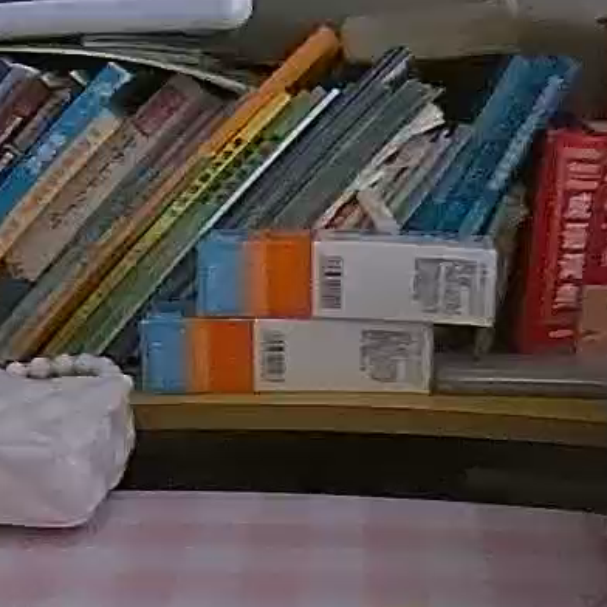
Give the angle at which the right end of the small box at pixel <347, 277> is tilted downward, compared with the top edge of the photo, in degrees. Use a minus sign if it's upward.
1
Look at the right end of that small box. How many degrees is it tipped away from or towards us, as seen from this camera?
Towards by 2 degrees.
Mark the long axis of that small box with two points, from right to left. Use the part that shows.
<497, 282> and <197, 278>
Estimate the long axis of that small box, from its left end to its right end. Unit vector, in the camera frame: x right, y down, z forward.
x=1.00, y=0.00, z=-0.08
